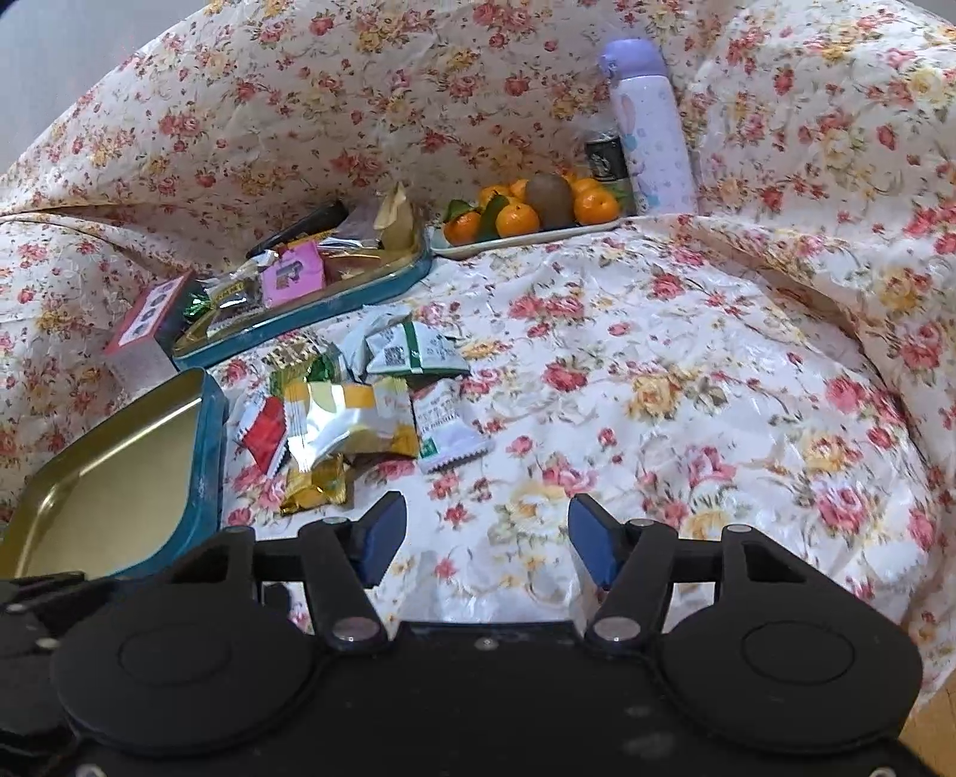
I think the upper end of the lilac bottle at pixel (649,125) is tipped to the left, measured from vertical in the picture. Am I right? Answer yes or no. Yes
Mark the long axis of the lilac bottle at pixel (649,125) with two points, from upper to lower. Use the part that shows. (625,38) and (667,215)
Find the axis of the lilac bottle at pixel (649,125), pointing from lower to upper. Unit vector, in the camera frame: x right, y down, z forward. [-0.26, -0.87, -0.43]
